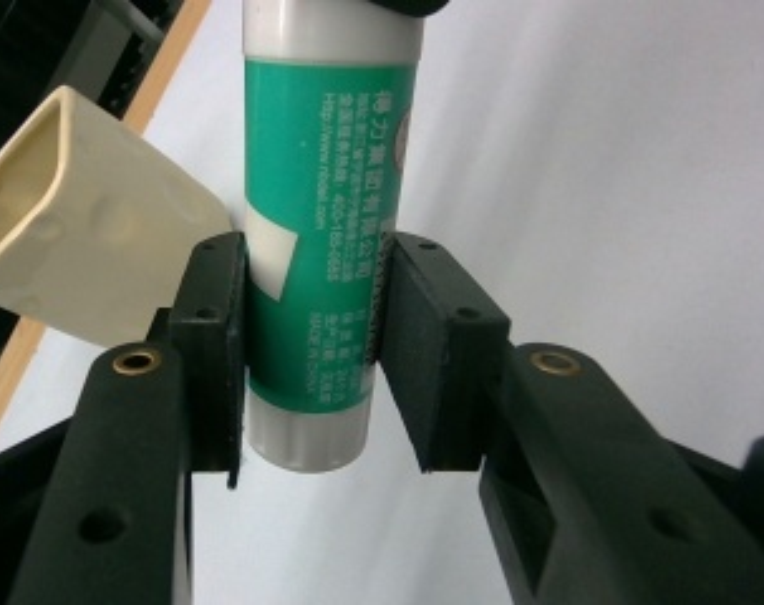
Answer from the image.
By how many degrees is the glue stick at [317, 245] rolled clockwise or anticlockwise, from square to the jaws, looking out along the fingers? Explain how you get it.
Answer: Ends: lower [301, 470]; upper [333, 0]
Axis, upper to lower (right, down, forward): [-0.11, 0.91, 0.40]
Fingers: [-0.18, -0.32, 0.93]
Result: 2 degrees clockwise
